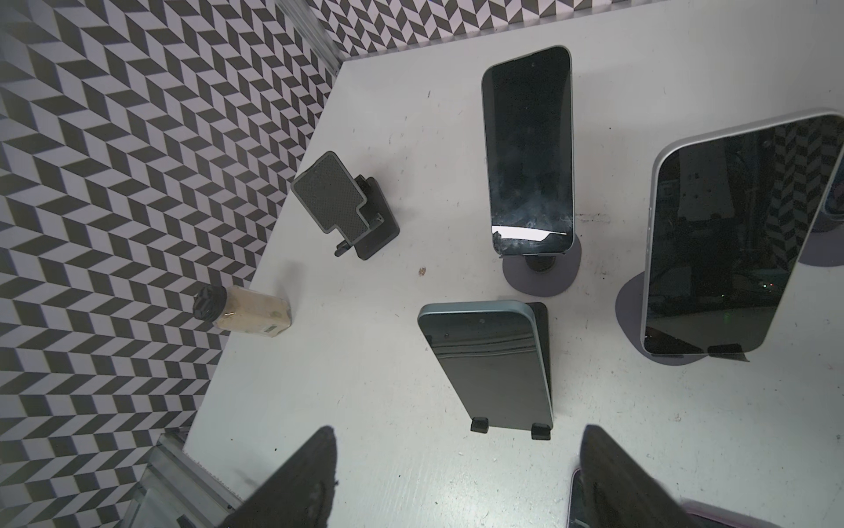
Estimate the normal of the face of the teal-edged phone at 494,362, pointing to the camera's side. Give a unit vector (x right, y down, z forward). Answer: x=-0.21, y=0.69, z=-0.69
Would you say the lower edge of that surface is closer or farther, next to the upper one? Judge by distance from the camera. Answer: farther
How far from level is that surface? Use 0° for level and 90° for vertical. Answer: 64 degrees
